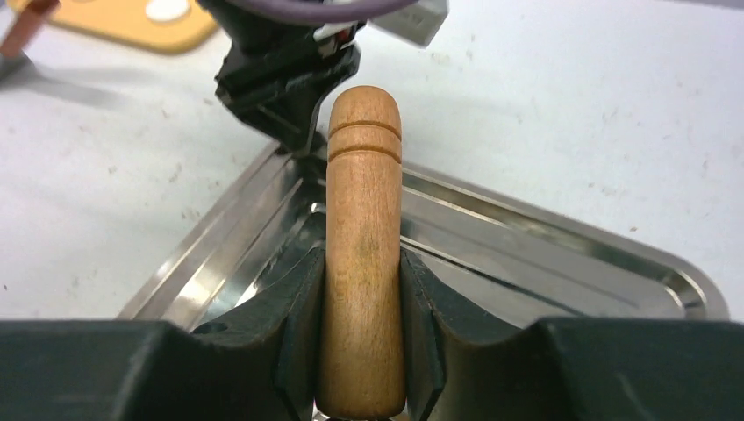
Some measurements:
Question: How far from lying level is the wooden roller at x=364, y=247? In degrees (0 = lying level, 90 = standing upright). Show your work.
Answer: Ends: upper x=365, y=87; lower x=362, y=419
Axis, lower to upper (right, down, forward): x=0.00, y=-0.94, z=0.34
Up: x=-0.03, y=-0.57, z=-0.82
Result: 15 degrees

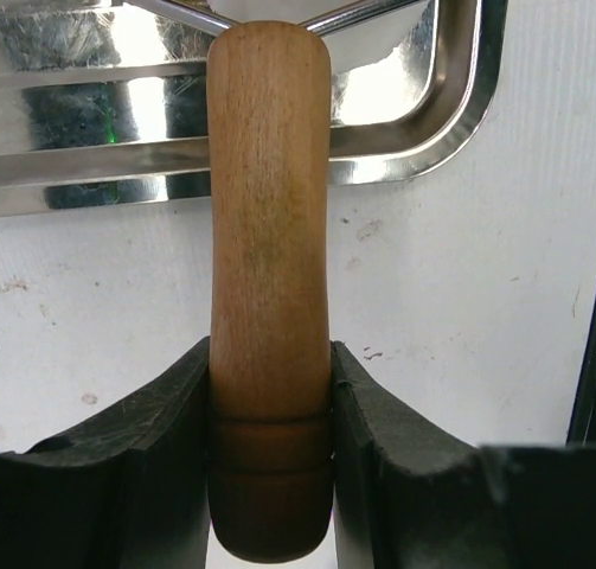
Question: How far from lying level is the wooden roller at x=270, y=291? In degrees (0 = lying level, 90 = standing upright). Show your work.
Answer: Ends: upper x=264, y=21; lower x=277, y=561
Axis, lower to upper (right, down, forward): x=-0.02, y=-1.00, z=0.02
Up: x=0.13, y=0.45, z=-0.89
Result: 28 degrees

